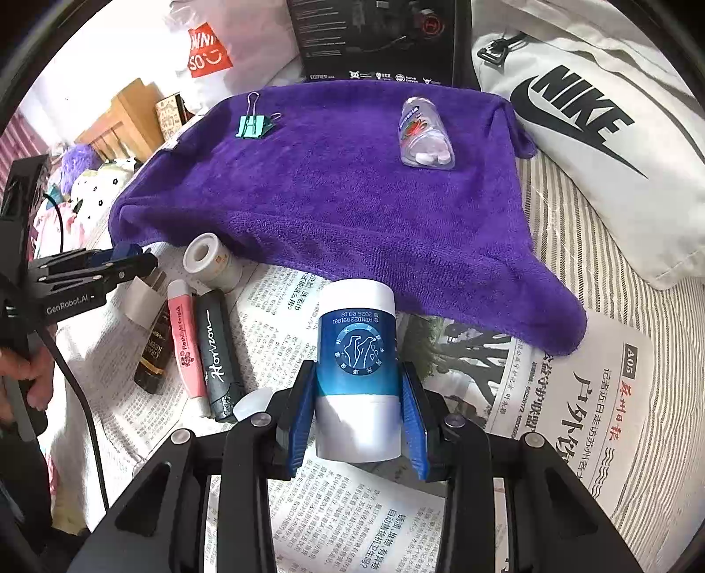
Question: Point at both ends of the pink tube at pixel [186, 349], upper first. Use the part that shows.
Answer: [178, 279] and [203, 417]

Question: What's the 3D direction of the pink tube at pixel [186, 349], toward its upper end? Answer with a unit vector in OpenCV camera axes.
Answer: (-0.36, -0.86, 0.37)

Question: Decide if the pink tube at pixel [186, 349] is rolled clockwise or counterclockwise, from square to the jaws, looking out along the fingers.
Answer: CCW

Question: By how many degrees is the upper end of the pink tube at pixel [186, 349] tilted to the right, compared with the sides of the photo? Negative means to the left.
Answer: -10

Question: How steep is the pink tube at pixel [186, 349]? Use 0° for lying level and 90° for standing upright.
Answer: 7 deg

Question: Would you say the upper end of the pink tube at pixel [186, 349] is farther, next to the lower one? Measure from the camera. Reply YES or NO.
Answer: YES

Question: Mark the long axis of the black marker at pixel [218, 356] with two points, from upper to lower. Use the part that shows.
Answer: [210, 289] and [232, 422]

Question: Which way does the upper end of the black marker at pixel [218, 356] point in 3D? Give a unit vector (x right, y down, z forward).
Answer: (-0.34, -0.81, 0.48)

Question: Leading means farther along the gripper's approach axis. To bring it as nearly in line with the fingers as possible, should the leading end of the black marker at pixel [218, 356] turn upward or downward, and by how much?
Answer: turn it down by 48 deg

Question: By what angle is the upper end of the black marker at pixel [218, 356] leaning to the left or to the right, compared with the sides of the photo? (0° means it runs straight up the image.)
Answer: left by 9 deg

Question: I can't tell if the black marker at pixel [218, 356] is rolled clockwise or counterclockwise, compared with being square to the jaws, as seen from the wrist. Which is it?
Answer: CCW

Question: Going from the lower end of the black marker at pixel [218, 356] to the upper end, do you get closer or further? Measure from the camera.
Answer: further

